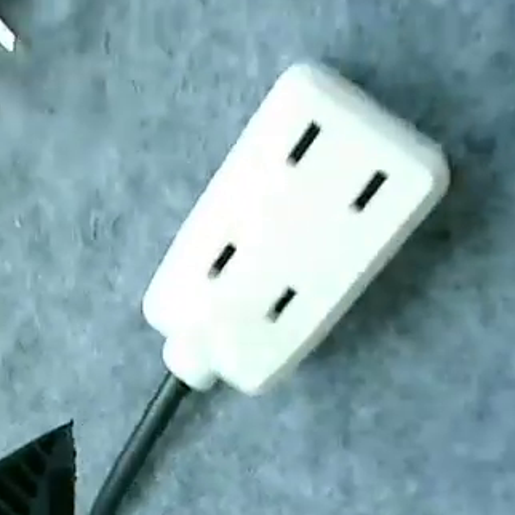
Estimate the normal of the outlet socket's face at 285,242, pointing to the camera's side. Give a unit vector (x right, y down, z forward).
x=-0.24, y=0.21, z=-0.95
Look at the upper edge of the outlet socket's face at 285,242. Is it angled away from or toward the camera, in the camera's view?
Toward the camera
